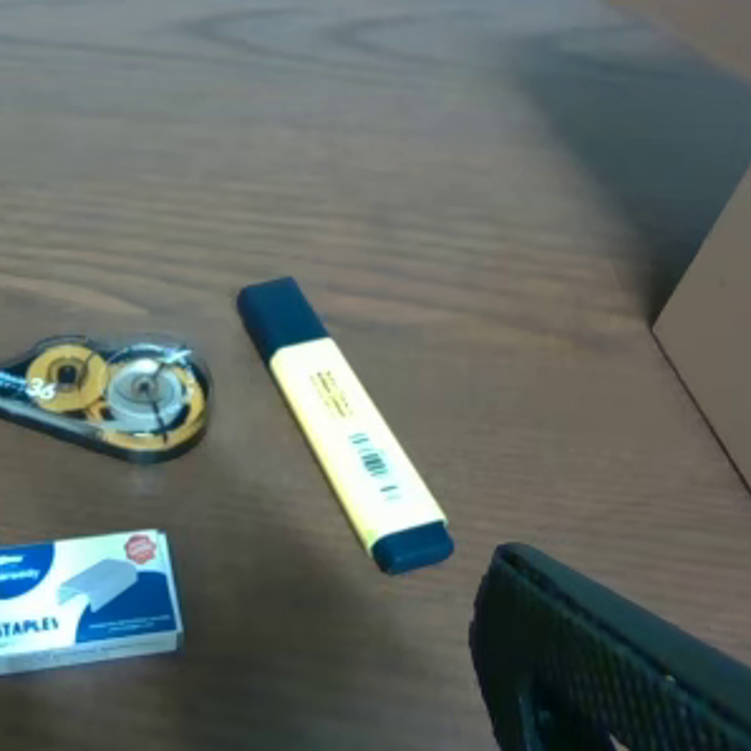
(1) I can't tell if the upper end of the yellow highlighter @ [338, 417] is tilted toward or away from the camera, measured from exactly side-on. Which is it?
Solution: Away
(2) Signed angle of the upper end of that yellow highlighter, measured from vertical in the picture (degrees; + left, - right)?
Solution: 30
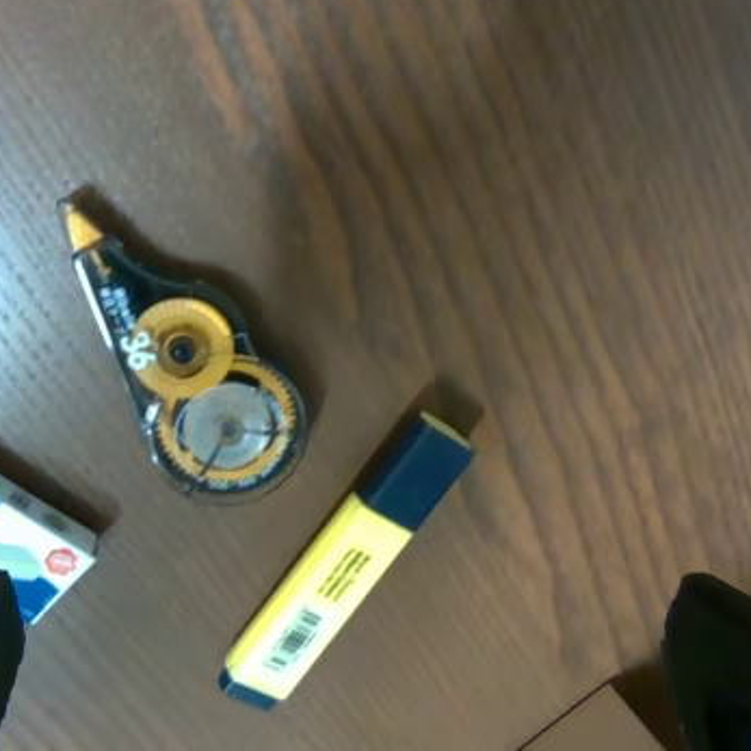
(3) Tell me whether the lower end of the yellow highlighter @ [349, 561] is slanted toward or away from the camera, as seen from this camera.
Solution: Away
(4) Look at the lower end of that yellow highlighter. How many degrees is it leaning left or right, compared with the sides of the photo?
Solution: 39 deg left
